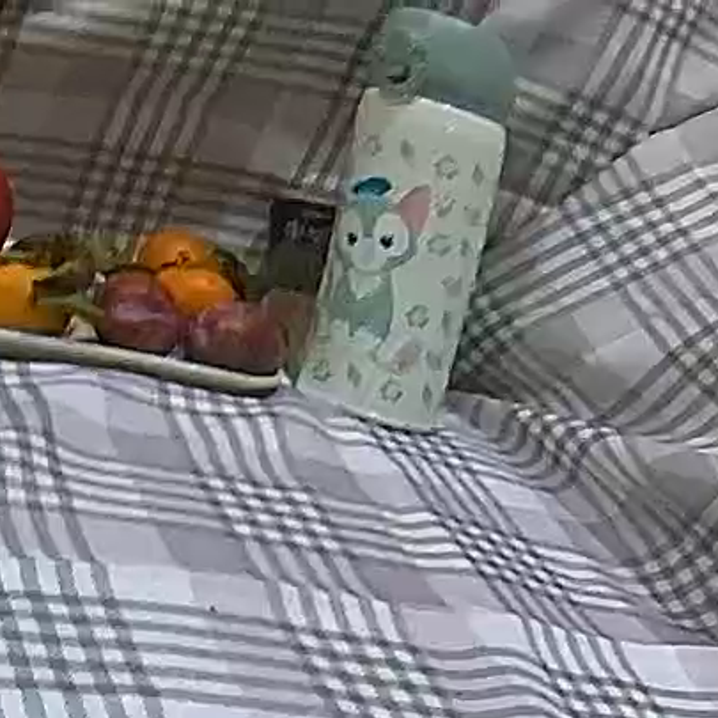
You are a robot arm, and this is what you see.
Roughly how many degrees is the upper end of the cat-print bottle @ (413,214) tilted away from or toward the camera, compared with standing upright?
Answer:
Away from the camera by 12 deg.
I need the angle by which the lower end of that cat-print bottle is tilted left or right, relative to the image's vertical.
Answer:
Left by 12 deg.
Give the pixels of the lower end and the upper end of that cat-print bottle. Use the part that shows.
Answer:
(366,416) and (452,16)
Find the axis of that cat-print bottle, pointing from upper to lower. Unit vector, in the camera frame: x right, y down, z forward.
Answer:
x=-0.26, y=0.96, z=0.09
